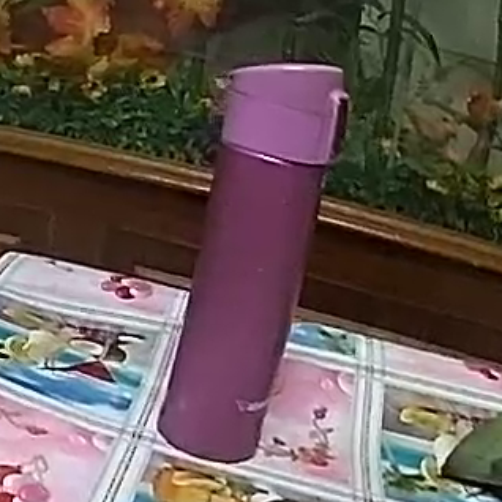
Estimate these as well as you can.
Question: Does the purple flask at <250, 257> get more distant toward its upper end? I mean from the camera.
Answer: No

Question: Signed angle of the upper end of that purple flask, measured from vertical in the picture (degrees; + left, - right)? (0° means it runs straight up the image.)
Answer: -12

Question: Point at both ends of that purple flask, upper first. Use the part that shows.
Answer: <287, 54> and <198, 458>

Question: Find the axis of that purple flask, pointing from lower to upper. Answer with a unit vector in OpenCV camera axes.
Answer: (0.23, -0.94, -0.25)

